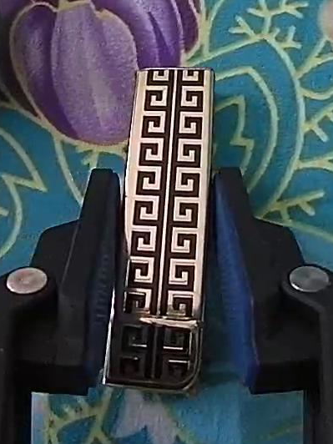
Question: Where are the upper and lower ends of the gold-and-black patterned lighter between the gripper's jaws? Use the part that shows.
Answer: <179, 67> and <152, 391>

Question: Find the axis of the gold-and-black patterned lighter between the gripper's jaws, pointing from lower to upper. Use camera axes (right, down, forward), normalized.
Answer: [0.08, -0.97, 0.22]

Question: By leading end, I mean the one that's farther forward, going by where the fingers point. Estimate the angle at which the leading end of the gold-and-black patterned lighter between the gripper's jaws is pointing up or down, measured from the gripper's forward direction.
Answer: 44 deg up

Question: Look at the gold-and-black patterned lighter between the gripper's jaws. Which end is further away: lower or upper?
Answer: The upper end

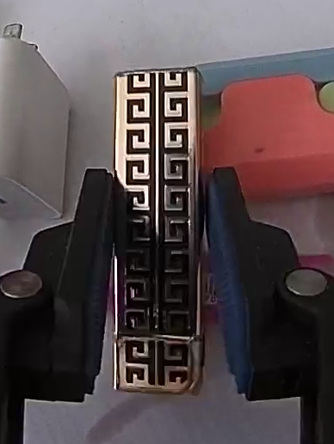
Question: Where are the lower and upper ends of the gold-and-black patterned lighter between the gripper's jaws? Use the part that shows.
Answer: <159, 393> and <153, 68>

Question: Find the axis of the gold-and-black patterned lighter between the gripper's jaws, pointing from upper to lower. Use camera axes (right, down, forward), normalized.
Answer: [0.02, 1.00, 0.00]

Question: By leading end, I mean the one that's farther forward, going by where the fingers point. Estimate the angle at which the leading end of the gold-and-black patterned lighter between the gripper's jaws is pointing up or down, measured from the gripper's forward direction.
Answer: 56 deg up

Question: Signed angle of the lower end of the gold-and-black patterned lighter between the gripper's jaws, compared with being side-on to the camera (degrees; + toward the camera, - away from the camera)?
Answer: -1

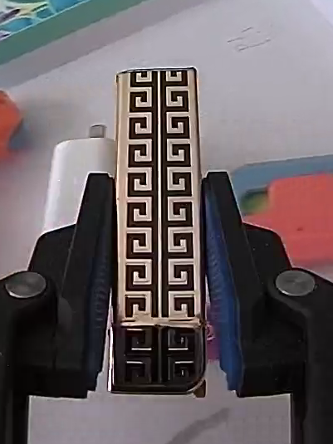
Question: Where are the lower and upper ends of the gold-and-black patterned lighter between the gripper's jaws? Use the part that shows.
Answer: <163, 393> and <155, 68>

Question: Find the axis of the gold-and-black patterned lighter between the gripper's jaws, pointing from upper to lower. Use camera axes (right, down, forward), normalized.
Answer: [0.03, 0.96, -0.27]

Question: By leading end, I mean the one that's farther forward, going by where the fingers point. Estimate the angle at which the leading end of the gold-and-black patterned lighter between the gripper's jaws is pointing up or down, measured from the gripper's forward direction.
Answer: 41 deg up

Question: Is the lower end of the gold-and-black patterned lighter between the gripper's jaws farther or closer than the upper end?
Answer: Closer

